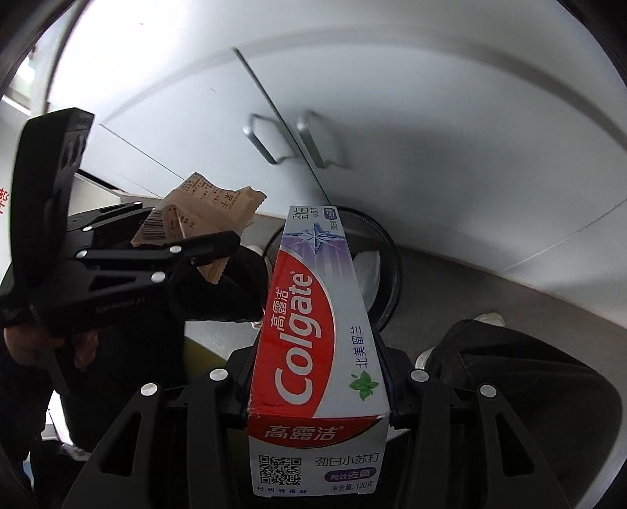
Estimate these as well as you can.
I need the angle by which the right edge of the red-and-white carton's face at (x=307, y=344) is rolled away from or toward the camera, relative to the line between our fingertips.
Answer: Away by 6°
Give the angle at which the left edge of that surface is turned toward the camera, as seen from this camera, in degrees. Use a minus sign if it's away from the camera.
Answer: 6
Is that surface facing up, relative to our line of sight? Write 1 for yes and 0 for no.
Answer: 1
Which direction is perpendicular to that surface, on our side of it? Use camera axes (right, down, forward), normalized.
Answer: x=0.10, y=-0.86, z=-0.51
